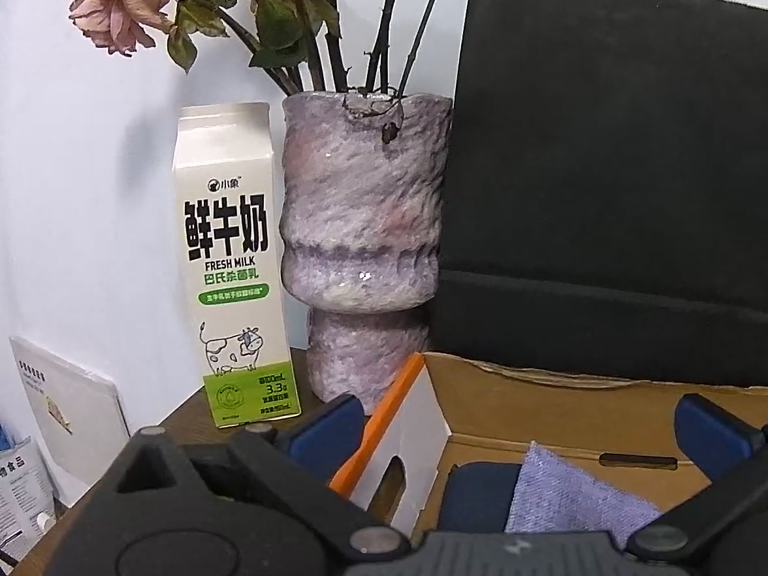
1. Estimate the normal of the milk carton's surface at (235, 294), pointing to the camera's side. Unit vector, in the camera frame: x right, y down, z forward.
(0.29, 0.31, -0.91)
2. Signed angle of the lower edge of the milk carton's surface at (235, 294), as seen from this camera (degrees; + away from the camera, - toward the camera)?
19
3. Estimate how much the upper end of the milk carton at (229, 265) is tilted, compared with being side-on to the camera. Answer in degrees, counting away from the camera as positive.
-15
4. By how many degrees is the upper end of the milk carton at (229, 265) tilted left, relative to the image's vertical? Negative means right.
6
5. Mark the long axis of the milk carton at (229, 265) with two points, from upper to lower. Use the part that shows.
(224, 104) and (255, 423)
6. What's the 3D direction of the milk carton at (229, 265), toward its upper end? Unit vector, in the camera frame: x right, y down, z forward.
(-0.03, -0.95, -0.31)
